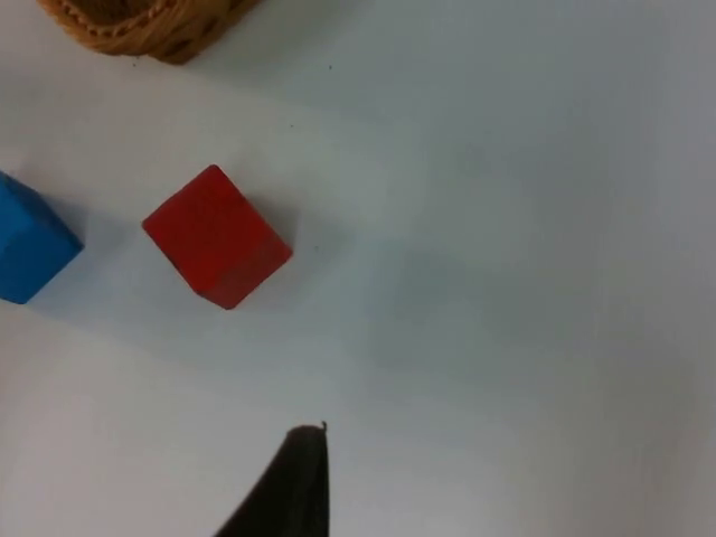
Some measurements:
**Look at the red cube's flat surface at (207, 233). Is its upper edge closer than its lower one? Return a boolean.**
False

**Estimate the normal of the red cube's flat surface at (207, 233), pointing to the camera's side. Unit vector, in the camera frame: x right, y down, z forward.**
(-0.11, -0.23, -0.97)

